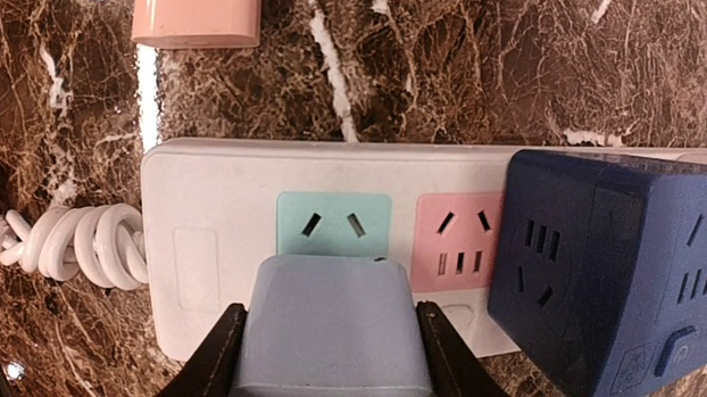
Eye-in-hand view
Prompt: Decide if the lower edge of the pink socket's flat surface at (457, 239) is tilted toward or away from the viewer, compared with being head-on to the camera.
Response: Away

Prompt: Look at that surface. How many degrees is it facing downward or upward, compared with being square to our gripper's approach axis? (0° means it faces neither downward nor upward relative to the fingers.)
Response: Up by 21°

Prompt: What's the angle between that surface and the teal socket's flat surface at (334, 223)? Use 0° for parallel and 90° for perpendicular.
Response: 1°

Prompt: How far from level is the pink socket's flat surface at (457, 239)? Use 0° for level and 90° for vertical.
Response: 1°

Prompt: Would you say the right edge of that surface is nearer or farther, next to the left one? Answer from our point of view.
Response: Farther

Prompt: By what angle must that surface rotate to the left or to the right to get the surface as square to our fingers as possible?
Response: Turn it left by 5°

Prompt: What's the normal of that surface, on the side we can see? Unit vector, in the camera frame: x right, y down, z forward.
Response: (0.13, 0.26, -0.96)

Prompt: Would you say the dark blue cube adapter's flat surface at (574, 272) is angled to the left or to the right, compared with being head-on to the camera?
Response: Left

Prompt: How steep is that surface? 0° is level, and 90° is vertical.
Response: 88°

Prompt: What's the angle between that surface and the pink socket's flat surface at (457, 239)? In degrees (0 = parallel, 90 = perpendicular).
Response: 89°

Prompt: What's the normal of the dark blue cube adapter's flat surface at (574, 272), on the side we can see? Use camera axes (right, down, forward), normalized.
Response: (-0.99, -0.04, -0.16)

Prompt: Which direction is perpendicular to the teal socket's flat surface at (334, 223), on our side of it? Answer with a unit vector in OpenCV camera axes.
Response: (0.12, 0.24, -0.96)

